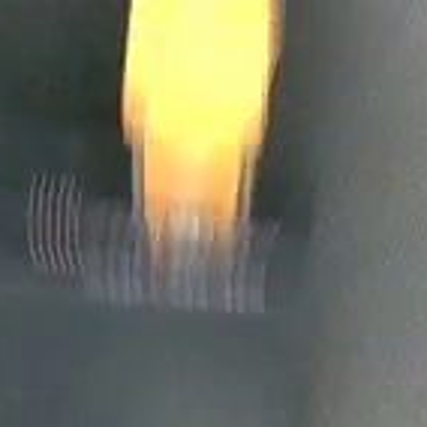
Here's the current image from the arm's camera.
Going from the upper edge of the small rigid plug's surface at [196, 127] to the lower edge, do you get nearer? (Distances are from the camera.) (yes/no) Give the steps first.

Normal (right, down, forward): (-0.06, 0.33, -0.94)
Result: No.

